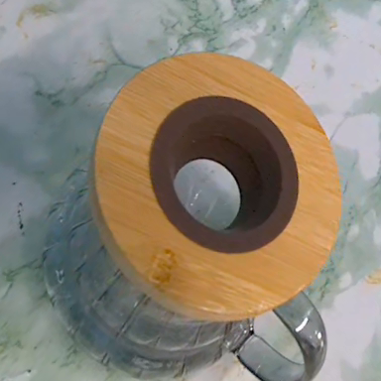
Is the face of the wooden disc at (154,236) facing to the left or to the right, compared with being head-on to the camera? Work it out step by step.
Normal (right, down, forward): [0.30, -0.33, -0.90]
Result: To the right
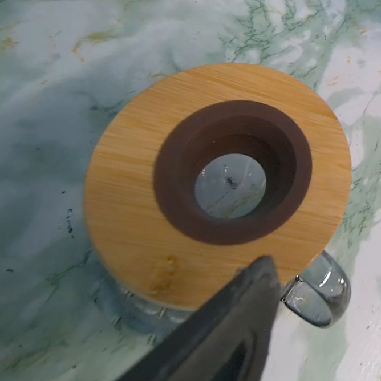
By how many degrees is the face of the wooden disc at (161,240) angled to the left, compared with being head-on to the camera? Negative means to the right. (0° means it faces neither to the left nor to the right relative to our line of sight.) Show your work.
Normal (right, down, forward): [0.05, -0.27, -0.96]
Result: 0
